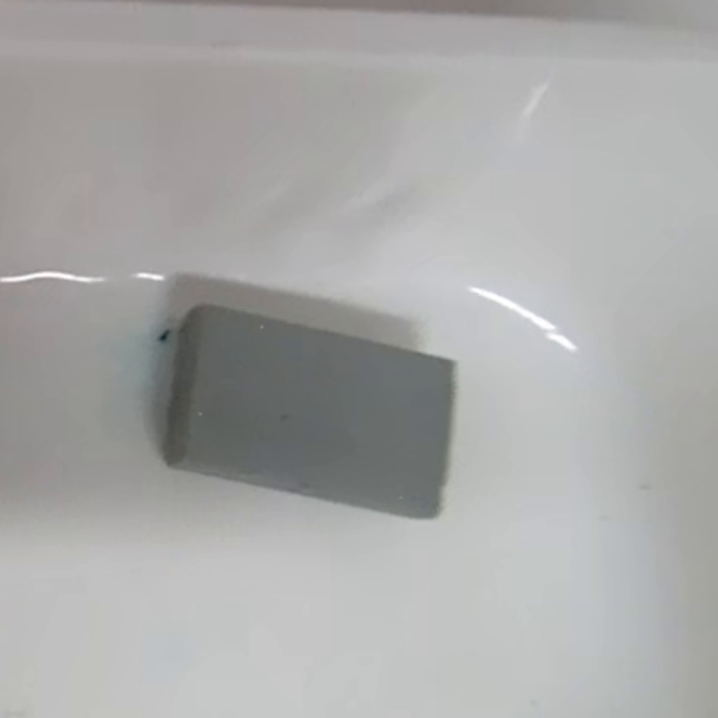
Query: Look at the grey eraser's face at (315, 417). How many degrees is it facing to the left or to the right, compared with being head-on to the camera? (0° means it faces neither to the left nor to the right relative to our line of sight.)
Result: 29° right
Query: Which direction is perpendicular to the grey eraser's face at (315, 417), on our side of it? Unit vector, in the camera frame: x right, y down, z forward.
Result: [0.51, -0.14, -0.85]
